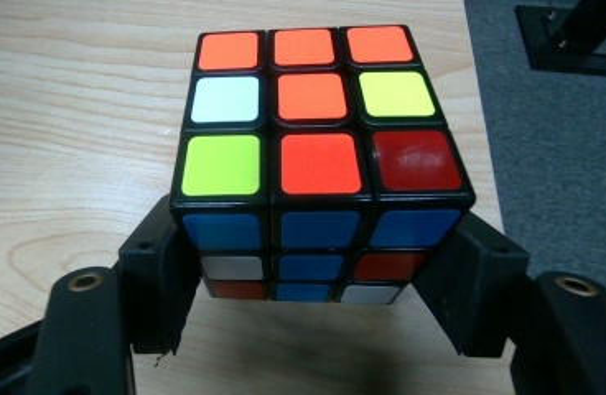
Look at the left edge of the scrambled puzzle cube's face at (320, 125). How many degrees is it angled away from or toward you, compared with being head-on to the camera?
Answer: toward by 6 deg
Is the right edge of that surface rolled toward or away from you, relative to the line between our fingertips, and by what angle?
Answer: toward by 2 deg
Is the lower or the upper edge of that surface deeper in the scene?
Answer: upper
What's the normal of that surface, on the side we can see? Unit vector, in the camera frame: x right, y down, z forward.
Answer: (0.05, -0.48, -0.88)
